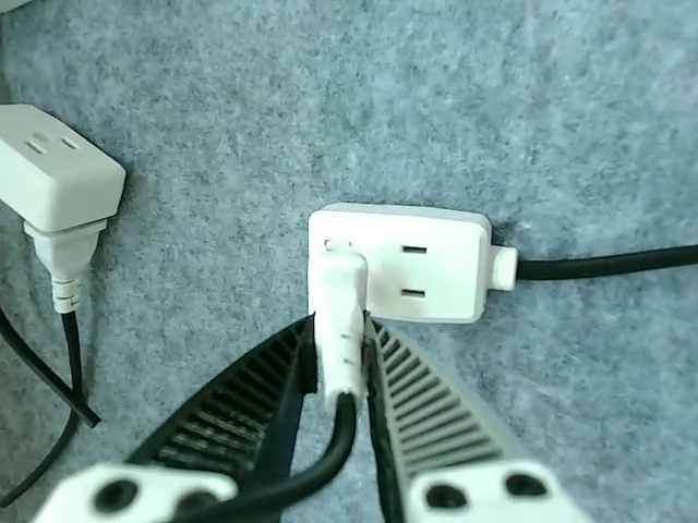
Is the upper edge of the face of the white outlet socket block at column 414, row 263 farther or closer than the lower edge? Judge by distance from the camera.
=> closer
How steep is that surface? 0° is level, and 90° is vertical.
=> 4 degrees
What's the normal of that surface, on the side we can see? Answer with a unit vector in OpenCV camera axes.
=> [-0.23, 0.23, -0.94]
